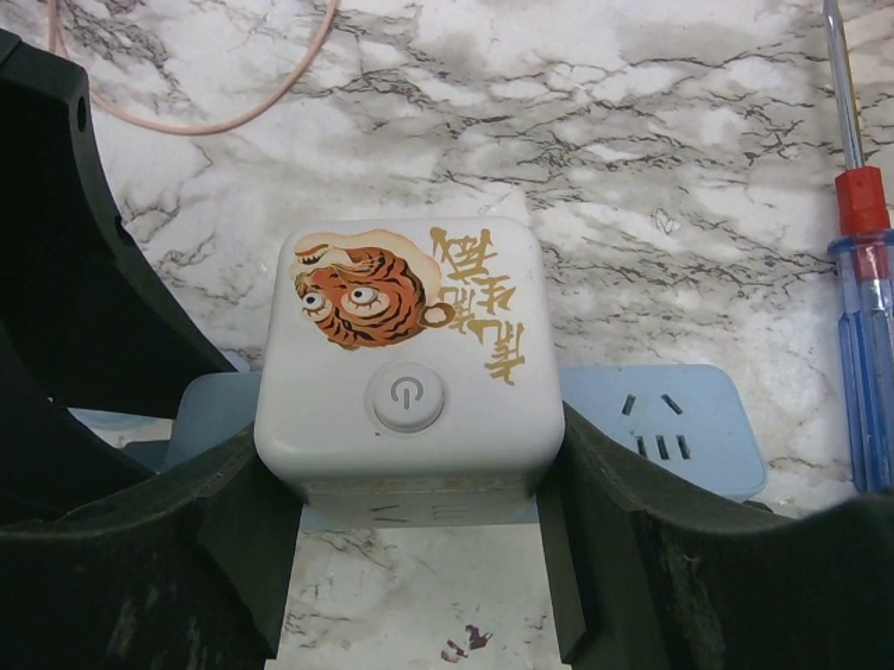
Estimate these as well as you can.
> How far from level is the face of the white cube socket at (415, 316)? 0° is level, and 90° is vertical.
25 degrees
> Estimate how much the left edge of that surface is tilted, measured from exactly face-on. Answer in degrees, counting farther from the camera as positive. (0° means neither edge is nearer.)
3
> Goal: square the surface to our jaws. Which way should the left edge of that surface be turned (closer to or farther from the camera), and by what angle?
turn it 2 degrees farther from the camera
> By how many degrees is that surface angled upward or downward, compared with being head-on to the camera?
31 degrees up
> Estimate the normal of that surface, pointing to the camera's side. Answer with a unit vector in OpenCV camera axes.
x=0.01, y=-0.49, z=-0.87
